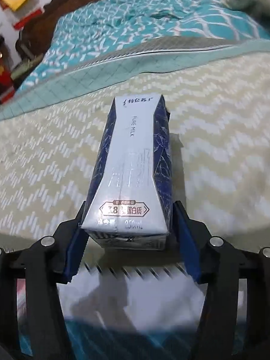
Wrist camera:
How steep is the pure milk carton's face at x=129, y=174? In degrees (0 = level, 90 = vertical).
9°
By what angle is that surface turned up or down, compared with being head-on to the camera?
up by 34°
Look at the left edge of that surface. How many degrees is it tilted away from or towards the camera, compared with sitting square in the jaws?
away by 9°
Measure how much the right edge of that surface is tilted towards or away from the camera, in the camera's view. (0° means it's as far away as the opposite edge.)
towards by 11°
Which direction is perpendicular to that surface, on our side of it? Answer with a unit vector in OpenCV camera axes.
x=-0.14, y=-0.52, z=-0.84
